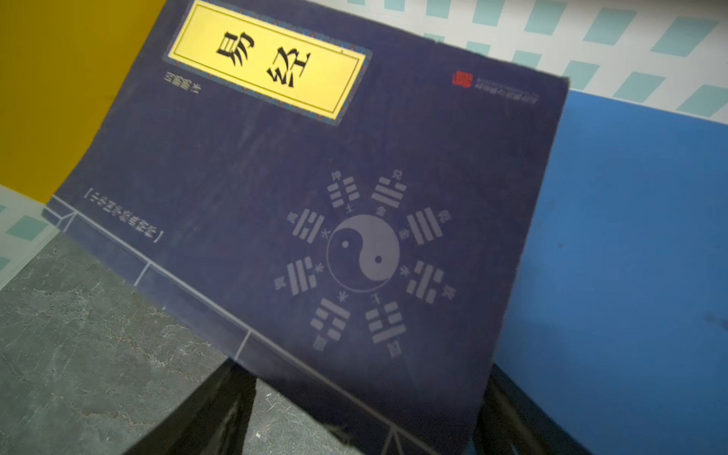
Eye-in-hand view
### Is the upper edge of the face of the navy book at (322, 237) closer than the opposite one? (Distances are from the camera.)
No

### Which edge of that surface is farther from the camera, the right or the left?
Left

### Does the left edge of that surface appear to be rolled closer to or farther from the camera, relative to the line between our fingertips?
Farther

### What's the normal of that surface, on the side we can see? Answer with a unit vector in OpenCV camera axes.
[-0.14, -0.29, -0.95]

